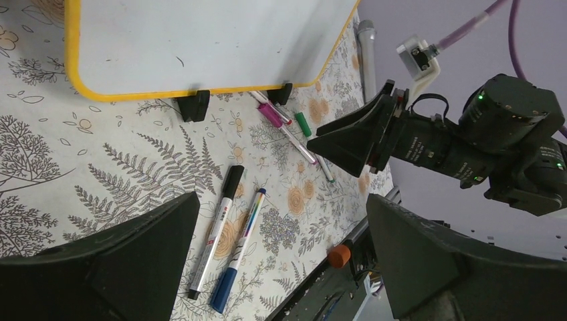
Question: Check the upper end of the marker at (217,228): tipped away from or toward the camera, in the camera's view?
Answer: Away from the camera.

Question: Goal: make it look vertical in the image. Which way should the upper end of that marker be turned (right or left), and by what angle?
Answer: Turn it left by 19 degrees.

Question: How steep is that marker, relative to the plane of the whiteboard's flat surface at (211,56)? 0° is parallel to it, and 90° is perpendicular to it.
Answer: 31 degrees.

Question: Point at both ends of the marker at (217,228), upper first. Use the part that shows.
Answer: (238,164) and (193,299)

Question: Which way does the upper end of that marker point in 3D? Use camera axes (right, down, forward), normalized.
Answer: (0.21, -0.83, 0.52)

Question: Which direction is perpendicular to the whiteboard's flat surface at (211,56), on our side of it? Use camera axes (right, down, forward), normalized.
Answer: (0.73, 0.60, -0.31)

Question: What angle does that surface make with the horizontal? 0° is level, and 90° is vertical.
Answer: 47 degrees.

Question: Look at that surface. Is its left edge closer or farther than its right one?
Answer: Closer.

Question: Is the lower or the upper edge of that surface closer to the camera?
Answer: The upper edge.

